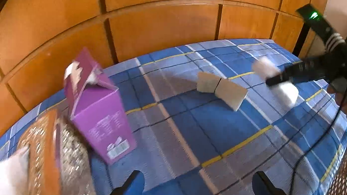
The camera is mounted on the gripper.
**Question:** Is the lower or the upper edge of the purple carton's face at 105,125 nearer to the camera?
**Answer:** The upper edge.

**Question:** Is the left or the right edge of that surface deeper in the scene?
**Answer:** The right edge.

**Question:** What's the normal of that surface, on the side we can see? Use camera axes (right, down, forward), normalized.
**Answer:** [0.63, 0.50, -0.59]

